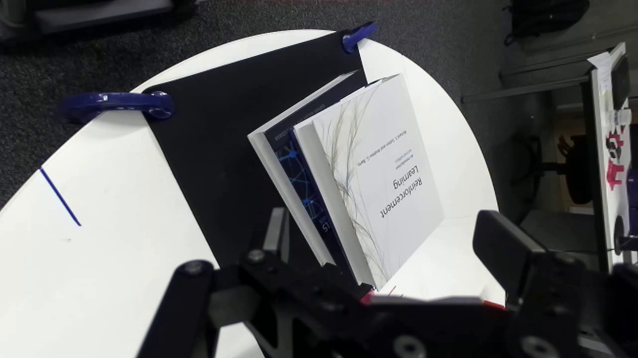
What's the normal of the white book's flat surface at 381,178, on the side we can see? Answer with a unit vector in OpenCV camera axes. [0.64, -0.01, -0.76]
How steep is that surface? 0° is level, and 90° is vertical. 2°
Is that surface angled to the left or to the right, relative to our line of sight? to the right
